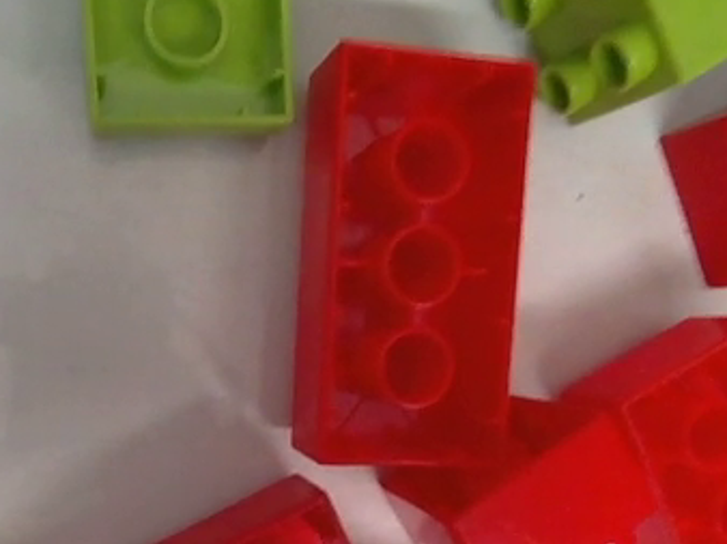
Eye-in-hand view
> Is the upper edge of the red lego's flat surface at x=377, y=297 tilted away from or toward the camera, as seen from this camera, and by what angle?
1° away
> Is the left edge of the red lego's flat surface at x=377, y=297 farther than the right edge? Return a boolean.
false
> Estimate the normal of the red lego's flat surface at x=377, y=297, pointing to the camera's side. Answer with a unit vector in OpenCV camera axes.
(0.34, -0.04, -0.94)
